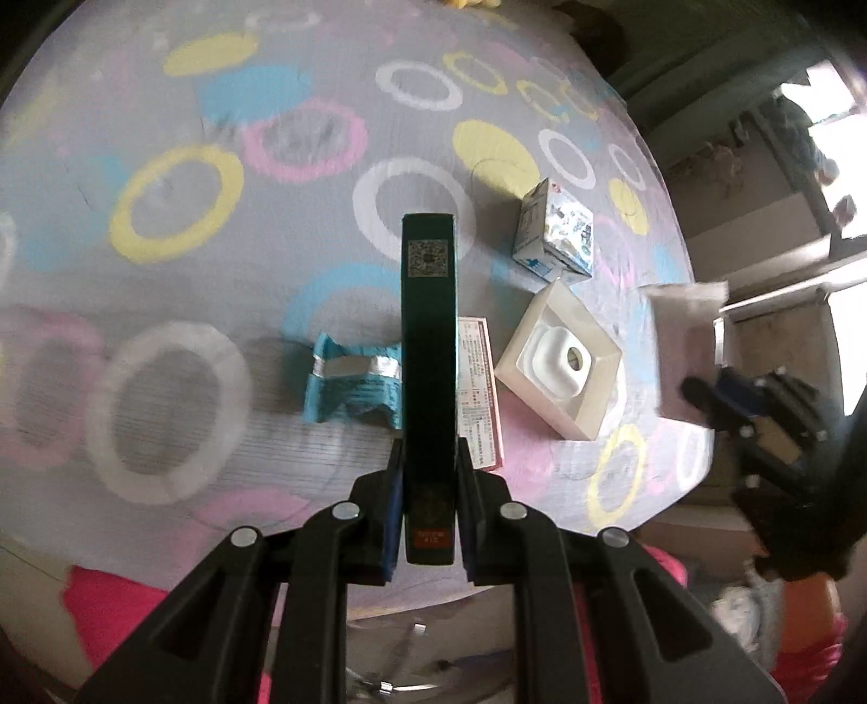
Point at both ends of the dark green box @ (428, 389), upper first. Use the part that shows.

(427, 213) and (429, 565)

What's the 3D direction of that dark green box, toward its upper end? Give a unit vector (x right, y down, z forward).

x=0.00, y=-1.00, z=-0.03

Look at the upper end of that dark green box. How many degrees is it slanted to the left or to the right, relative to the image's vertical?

0°

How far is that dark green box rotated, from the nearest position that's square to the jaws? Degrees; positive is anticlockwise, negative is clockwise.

1

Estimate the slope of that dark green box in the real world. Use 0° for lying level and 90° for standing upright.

13°

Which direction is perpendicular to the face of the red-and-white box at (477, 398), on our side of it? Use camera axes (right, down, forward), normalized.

x=0.40, y=-0.26, z=-0.88

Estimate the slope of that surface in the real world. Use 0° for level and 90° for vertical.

3°

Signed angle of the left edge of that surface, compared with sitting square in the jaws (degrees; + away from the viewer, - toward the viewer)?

-22

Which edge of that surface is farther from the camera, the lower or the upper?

upper

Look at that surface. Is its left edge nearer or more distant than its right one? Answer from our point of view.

nearer

